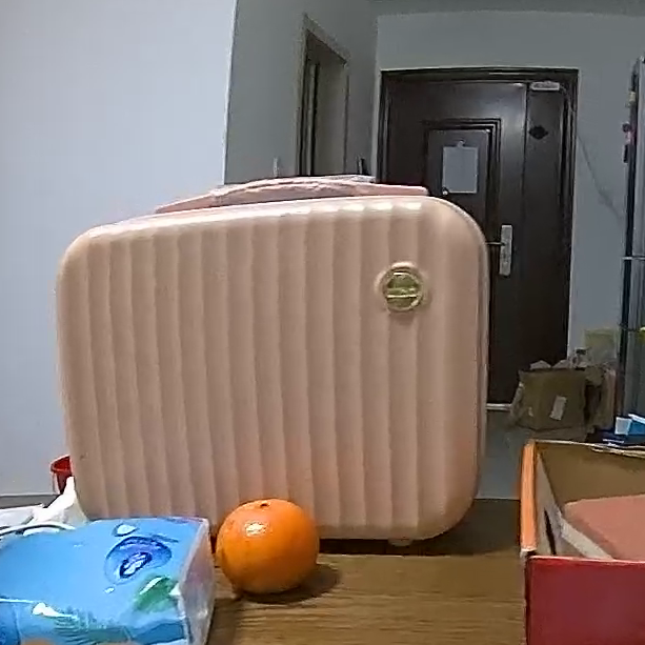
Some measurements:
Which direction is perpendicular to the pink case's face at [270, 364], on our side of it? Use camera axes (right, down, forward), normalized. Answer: x=-0.24, y=0.08, z=-0.97
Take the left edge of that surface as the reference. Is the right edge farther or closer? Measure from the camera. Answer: Closer.
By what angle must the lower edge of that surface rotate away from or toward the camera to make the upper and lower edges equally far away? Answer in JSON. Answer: {"turn": "toward", "degrees": 8}
